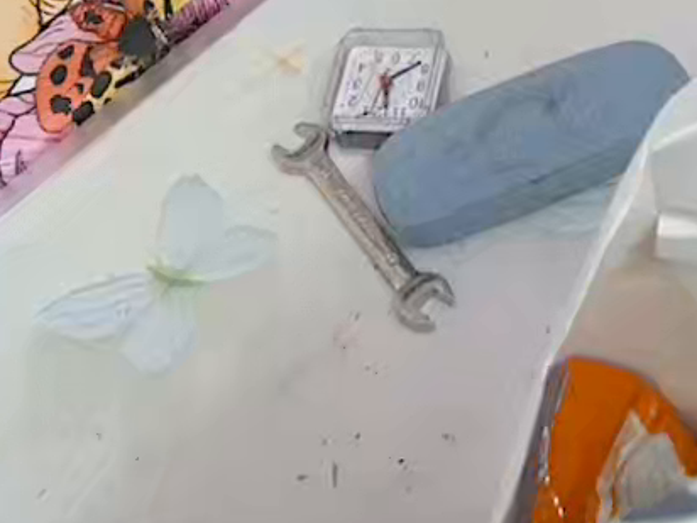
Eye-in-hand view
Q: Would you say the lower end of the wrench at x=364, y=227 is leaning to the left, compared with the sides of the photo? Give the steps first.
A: Ends: lower x=438, y=323; upper x=291, y=131
Result: No.
